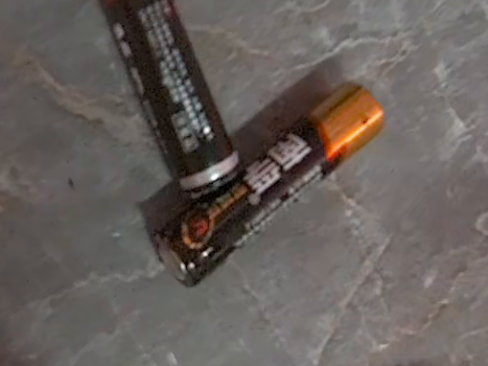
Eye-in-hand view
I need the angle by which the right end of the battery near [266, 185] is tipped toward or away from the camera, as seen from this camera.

25° away

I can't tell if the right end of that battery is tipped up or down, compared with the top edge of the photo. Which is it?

up

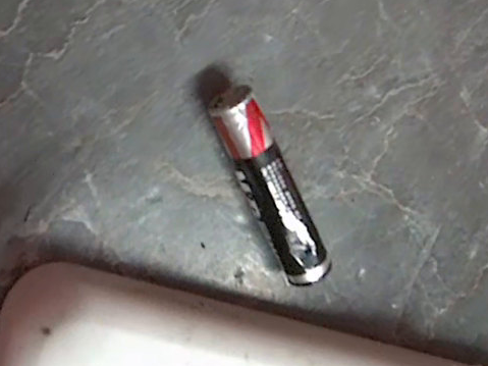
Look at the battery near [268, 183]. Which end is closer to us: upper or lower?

upper

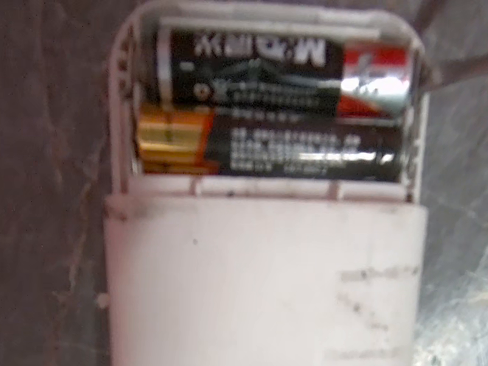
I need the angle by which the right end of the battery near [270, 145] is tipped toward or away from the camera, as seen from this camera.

4° away

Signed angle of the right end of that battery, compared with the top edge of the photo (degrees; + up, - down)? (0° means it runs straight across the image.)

-5

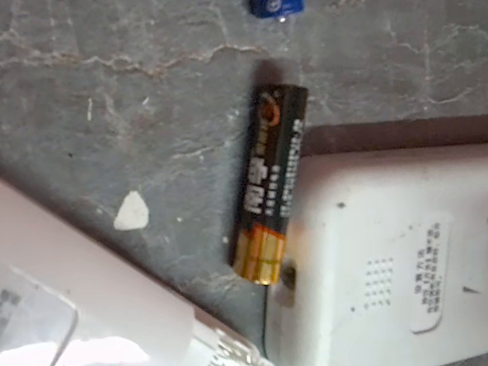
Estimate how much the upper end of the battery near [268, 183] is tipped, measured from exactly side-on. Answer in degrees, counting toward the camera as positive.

7

